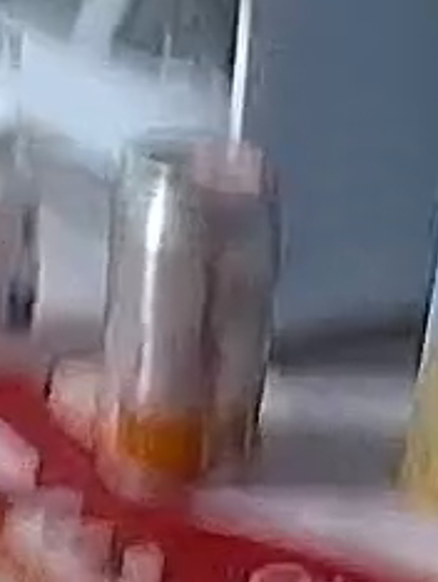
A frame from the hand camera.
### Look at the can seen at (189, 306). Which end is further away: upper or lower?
the lower end

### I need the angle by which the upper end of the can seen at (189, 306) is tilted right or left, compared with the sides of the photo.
right by 5 degrees

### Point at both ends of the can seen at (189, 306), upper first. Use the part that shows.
(202, 135) and (174, 478)

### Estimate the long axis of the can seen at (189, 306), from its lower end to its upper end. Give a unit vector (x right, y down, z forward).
[0.10, -0.93, -0.35]

